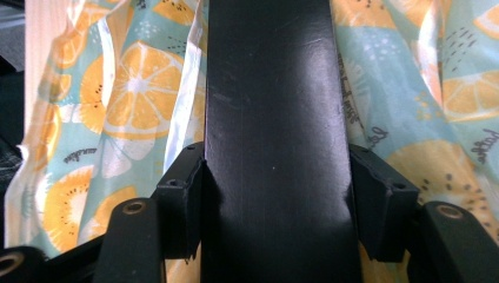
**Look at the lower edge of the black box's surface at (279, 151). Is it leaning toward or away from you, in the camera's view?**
toward me

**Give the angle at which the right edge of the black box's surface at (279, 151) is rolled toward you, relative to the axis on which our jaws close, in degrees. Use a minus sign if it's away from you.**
3

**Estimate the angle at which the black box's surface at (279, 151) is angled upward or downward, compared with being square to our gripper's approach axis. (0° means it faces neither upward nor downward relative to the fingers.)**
upward by 33°

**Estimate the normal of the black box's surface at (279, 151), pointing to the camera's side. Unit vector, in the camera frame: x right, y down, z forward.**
x=-0.05, y=-0.27, z=-0.96

